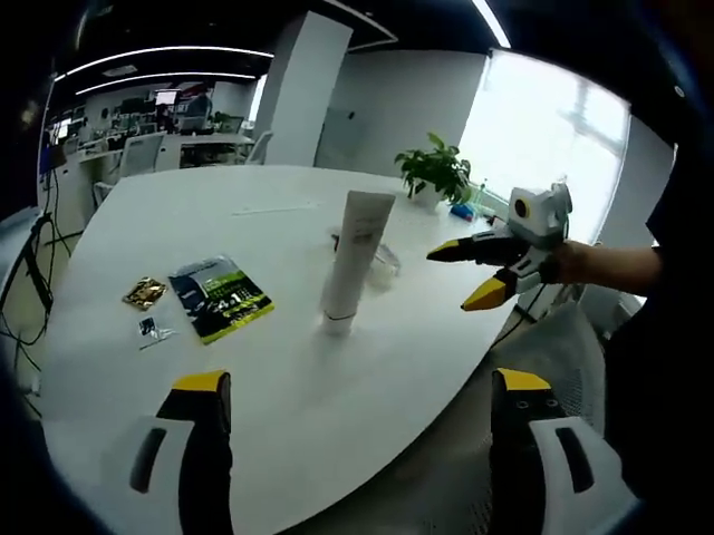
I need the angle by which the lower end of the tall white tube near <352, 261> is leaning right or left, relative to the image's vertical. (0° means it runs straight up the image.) 14° left
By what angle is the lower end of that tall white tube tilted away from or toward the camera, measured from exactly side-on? 33° away
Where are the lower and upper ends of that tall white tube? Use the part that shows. <334, 334> and <371, 189>
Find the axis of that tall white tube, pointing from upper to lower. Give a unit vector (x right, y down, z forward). x=-0.23, y=0.83, z=0.51
